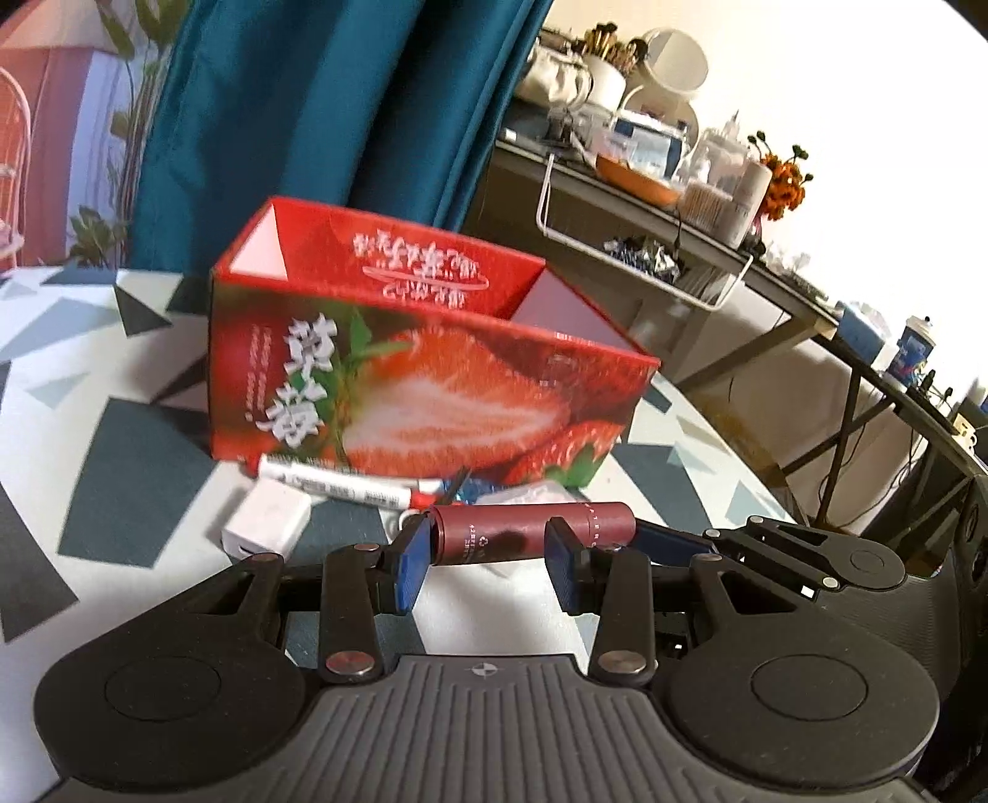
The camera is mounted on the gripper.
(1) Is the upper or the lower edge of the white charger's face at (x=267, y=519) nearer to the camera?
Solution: lower
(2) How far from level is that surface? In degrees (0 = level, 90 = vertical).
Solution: 2°
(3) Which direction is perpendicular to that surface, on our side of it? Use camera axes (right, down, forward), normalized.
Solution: (0.36, -0.79, -0.49)
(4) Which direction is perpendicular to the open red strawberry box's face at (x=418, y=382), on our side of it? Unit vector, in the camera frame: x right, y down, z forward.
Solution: (0.29, 0.56, -0.78)
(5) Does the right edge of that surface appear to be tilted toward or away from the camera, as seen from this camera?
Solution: away
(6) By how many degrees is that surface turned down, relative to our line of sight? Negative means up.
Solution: 32
